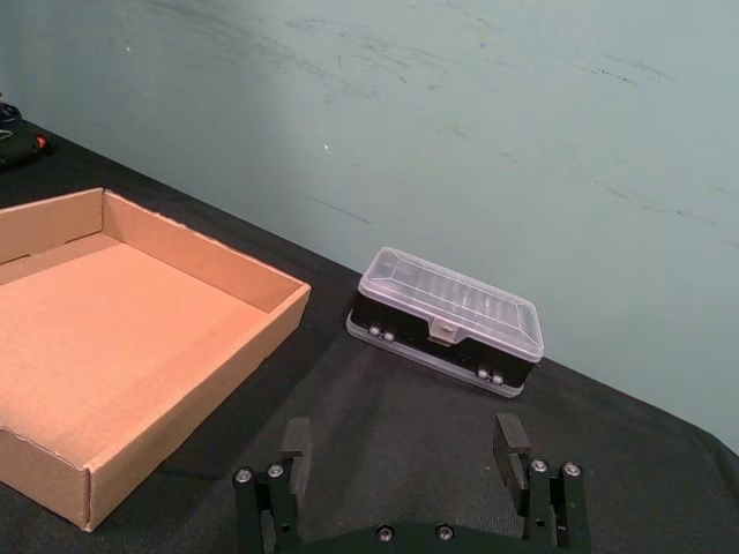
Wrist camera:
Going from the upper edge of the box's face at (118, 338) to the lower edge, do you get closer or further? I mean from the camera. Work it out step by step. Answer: Normal (right, down, forward): [0.31, -0.83, -0.46]
Result: Closer
